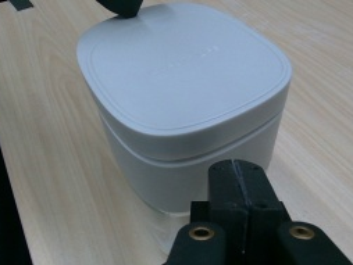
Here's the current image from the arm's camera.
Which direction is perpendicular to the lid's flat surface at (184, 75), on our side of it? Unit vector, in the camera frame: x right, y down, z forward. (-0.09, -0.66, -0.74)
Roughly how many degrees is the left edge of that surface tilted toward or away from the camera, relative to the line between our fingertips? 1° away.
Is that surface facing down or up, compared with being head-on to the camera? Up.
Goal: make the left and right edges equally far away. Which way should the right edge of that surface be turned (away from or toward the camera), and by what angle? Turn it 6° away from the camera.
